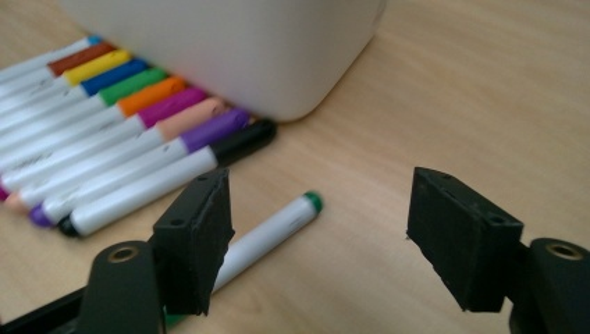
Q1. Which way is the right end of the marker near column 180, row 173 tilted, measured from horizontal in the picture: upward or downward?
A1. Up.

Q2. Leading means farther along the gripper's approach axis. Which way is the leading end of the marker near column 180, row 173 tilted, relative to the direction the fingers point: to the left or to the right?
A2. Right.

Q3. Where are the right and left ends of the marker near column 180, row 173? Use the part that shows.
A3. column 276, row 127 and column 61, row 231

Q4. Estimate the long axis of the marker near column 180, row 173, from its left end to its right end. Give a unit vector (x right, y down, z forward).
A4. (0.84, -0.45, 0.31)

